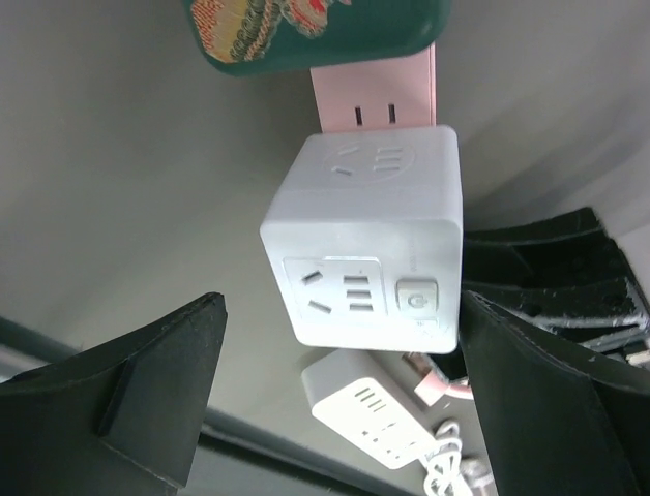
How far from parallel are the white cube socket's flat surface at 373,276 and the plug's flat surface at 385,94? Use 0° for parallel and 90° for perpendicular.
4 degrees
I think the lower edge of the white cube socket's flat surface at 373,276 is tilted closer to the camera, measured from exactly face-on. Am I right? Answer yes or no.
no
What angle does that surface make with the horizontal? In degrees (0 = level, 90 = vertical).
25 degrees
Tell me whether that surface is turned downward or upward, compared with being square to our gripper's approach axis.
up
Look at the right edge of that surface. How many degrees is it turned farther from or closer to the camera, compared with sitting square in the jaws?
9 degrees closer
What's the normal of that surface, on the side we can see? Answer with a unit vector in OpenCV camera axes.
x=-0.19, y=0.62, z=-0.76
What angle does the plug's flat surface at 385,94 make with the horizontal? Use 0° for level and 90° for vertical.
23 degrees
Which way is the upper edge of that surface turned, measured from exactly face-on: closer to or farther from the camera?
closer
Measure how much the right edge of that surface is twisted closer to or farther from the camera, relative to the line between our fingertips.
6 degrees closer
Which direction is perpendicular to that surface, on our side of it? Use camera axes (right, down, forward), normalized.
x=-0.13, y=0.66, z=-0.74
